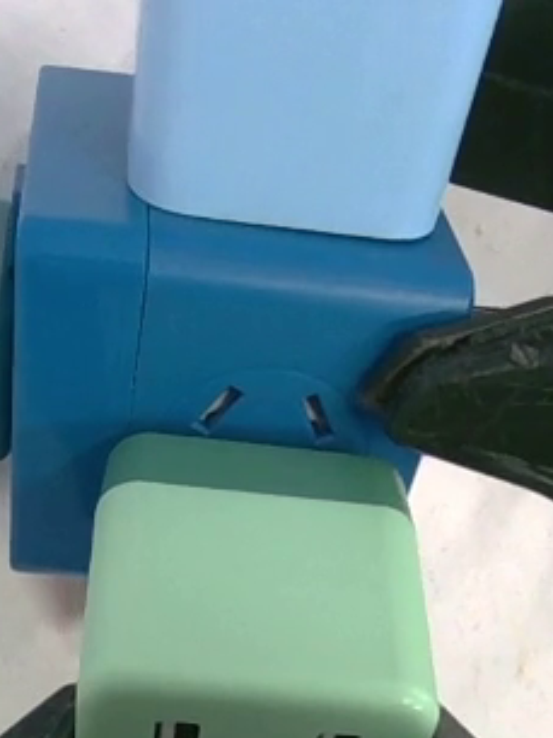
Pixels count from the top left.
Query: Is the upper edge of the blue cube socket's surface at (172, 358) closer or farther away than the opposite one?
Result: closer
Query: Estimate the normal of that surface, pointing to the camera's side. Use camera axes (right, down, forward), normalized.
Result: x=0.05, y=0.52, z=-0.85
